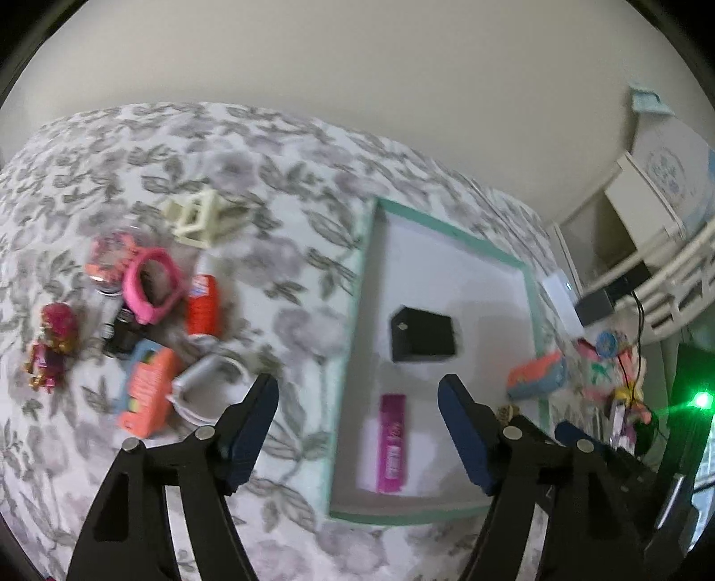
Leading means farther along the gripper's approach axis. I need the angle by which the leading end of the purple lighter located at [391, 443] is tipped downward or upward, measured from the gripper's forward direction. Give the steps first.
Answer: Ends: upper [391, 394]; lower [391, 492]
Axis, lower to upper (right, down, forward): x=0.01, y=-0.87, z=0.48
Fingers: x=-0.02, y=-0.21, z=0.98
Result: Upward by 49 degrees
